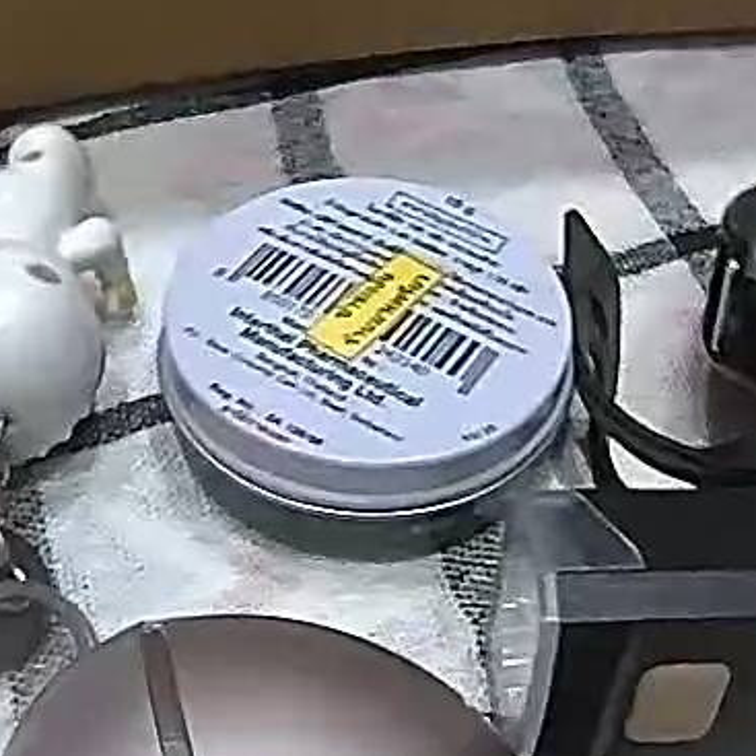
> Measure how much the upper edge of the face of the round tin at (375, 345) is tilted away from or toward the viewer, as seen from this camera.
43 deg away
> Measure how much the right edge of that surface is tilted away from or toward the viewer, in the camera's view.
5 deg away
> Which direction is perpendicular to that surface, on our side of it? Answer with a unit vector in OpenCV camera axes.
x=0.06, y=-0.66, z=-0.75
